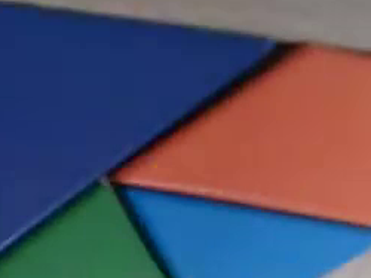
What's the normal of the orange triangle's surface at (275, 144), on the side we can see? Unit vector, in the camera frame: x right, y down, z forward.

(0.40, -0.01, -0.92)

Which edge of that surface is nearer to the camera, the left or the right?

The left edge

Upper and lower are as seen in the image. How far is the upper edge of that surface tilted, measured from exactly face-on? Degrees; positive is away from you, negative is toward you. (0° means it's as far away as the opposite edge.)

0

